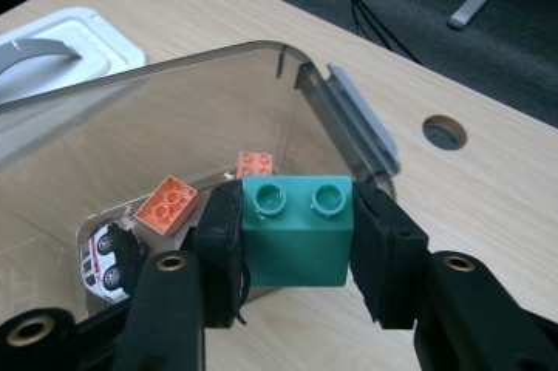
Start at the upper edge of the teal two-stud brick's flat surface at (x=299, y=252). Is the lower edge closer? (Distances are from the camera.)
nope
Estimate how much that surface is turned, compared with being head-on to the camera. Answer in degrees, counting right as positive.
4
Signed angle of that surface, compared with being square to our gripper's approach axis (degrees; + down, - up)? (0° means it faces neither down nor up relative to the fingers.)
13
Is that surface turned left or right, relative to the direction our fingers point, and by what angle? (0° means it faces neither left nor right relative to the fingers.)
left by 1 degree
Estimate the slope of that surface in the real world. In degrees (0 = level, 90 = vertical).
60 degrees
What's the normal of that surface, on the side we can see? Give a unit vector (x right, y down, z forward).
(0.01, 0.51, -0.86)
